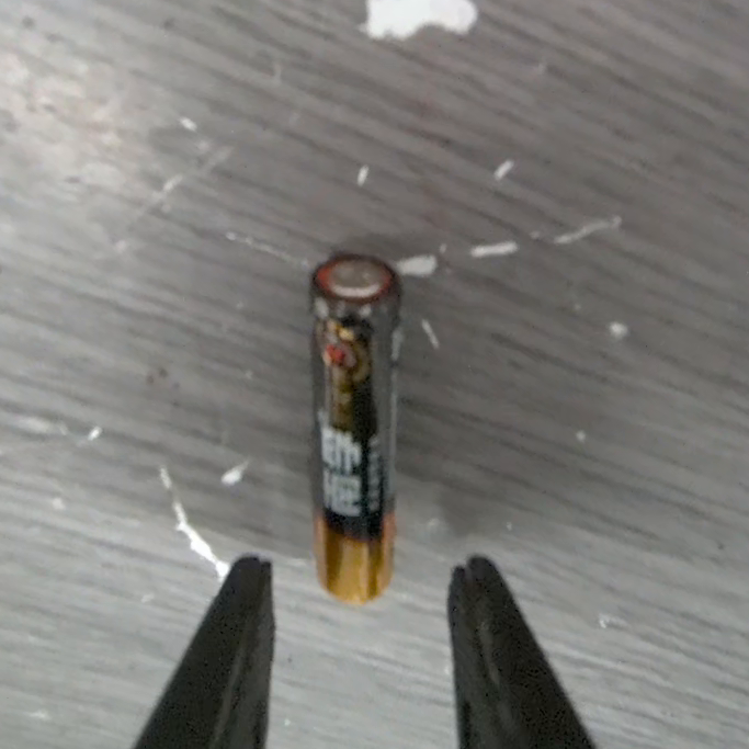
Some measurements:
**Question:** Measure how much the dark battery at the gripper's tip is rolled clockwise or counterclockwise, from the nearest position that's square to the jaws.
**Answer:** 0 degrees

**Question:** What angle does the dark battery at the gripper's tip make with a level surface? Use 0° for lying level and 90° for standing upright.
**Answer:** 2 degrees

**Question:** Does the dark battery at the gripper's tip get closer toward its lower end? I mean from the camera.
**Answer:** no

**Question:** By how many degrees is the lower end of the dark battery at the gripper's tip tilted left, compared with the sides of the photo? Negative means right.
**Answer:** 0

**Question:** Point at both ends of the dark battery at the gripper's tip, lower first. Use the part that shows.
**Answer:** (355, 603) and (355, 253)

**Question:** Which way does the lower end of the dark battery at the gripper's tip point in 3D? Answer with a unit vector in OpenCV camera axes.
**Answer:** x=-0.01, y=0.80, z=0.60

